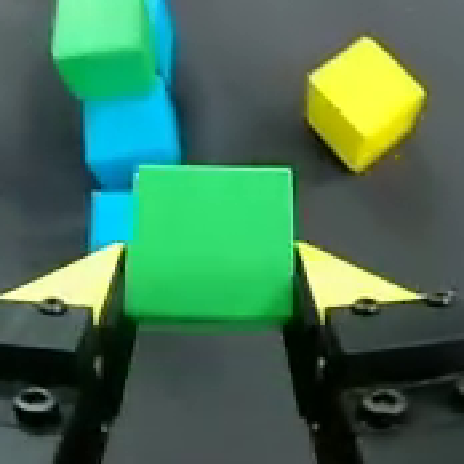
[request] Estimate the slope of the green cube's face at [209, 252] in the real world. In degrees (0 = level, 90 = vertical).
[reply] 7 degrees
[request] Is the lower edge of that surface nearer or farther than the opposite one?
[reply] Nearer
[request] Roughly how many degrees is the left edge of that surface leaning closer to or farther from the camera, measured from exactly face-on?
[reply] 1 degree closer
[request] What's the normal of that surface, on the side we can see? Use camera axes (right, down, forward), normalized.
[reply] (0.05, -0.21, -0.98)
